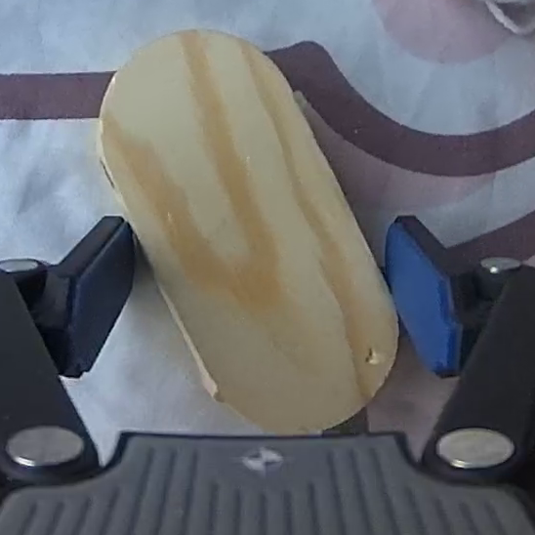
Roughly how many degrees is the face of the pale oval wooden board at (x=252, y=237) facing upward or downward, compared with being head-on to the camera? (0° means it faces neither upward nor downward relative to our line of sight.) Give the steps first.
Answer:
Normal (right, down, forward): [0.10, 0.05, -0.99]
Result: 0 degrees
